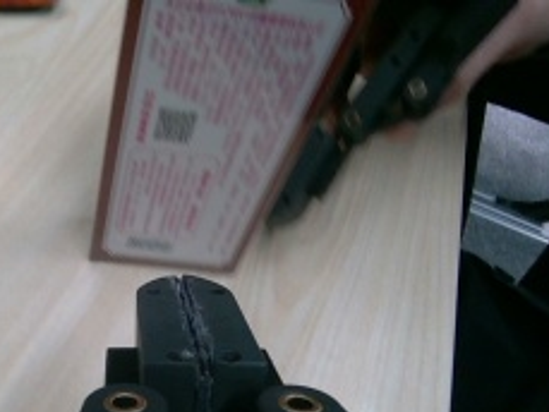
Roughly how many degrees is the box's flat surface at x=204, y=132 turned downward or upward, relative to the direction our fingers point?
36° downward
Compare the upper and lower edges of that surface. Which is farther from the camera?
The lower edge
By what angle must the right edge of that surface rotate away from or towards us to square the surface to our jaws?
Turn it 1° towards us
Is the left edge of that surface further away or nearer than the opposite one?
Nearer
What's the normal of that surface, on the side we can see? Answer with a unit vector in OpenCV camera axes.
[0.19, 0.71, -0.68]
